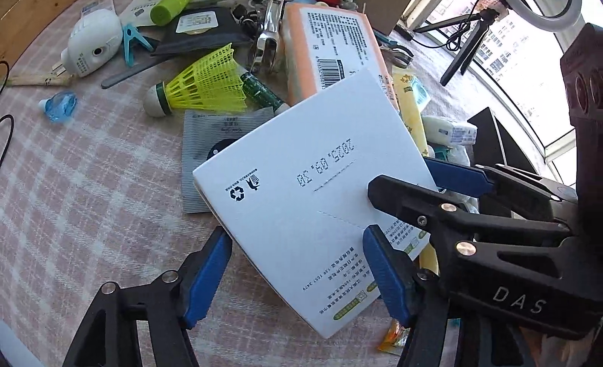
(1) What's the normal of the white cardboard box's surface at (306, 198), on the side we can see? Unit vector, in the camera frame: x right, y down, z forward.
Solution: (0.23, -0.04, -0.97)
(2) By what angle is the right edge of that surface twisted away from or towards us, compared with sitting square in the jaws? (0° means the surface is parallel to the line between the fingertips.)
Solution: away by 12°
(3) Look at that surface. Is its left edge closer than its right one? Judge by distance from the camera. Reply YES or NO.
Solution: YES
